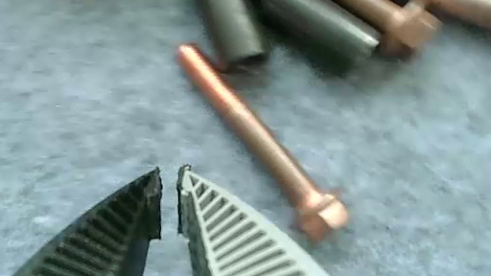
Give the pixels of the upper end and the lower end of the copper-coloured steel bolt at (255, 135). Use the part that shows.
(179, 47) and (337, 231)
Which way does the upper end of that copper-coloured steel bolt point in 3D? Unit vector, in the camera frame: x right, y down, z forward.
[-0.63, -0.76, 0.17]
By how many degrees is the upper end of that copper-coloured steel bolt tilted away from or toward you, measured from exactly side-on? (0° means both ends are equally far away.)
10 deg away from me
